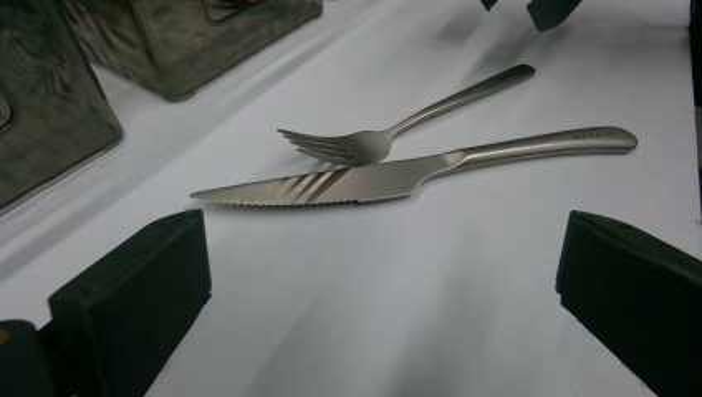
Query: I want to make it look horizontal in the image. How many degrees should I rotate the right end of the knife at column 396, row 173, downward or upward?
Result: turn it 11° down
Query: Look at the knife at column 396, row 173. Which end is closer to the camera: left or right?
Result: left
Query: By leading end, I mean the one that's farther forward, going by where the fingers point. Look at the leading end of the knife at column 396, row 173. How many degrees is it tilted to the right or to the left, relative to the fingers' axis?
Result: 74° right
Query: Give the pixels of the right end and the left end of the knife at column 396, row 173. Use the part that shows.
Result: column 635, row 129 and column 194, row 211
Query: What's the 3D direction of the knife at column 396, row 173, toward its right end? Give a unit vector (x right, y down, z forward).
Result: (0.96, -0.19, 0.22)
